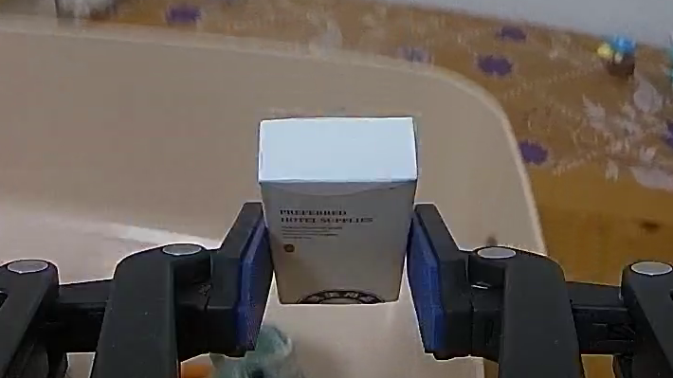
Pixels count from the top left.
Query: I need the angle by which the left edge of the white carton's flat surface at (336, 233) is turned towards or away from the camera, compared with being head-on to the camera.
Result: 2° towards the camera.
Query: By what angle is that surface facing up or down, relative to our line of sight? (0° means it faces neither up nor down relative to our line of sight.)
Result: 52° down.
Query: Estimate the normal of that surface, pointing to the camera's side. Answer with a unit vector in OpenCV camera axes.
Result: x=0.02, y=0.75, z=-0.66
